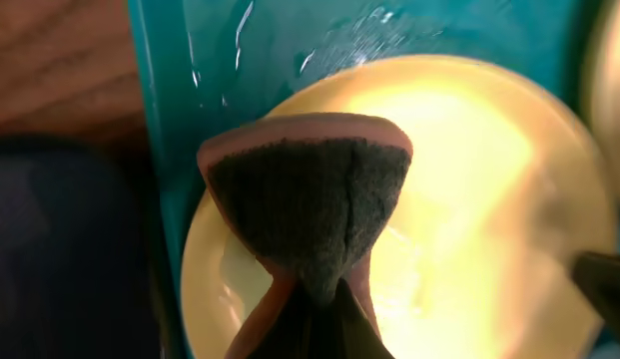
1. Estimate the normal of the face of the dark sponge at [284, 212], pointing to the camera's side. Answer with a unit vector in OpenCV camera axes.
(-0.17, 0.04, -0.99)
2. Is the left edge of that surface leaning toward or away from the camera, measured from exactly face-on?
away
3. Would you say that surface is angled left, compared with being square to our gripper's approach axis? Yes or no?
yes
